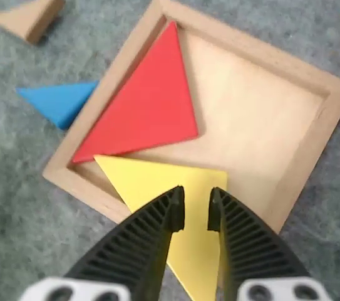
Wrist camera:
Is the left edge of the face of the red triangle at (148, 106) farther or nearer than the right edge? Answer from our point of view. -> Farther.
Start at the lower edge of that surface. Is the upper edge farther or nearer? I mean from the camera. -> Farther.
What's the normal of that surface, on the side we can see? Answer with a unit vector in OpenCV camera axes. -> (-0.19, -0.18, -0.97)
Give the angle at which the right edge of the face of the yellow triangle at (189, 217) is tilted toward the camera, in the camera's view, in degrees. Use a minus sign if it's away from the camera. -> 7
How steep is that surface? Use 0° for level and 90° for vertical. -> 1 degree.
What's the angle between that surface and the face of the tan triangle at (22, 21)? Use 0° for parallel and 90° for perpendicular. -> 8 degrees.
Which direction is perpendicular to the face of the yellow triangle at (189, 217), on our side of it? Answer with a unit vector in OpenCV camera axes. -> (-0.19, -0.16, -0.97)
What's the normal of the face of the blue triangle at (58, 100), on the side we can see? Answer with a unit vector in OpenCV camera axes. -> (-0.17, -0.20, -0.96)
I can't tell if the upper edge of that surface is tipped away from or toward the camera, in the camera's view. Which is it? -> Away.
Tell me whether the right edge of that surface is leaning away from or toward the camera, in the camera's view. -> Toward.
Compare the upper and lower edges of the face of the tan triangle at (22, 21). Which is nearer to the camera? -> Lower.
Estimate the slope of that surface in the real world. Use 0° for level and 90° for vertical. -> 8 degrees.
